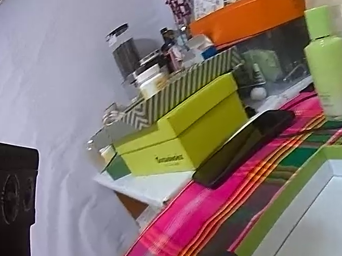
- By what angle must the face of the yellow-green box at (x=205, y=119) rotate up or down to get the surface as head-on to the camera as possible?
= turn it 5° down
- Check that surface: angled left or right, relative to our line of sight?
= right
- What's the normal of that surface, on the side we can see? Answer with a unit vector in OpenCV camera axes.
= [0.50, -0.07, -0.86]
